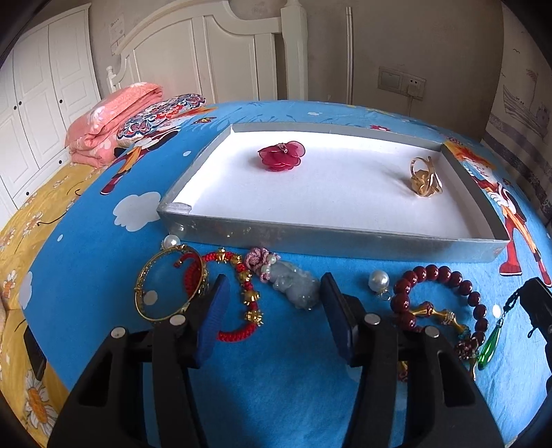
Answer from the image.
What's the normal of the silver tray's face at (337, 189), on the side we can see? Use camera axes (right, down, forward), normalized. [-0.07, -0.65, -0.76]
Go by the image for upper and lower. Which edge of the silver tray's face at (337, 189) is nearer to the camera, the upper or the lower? The lower edge
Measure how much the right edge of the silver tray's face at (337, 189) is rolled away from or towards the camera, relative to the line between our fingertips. 5° towards the camera
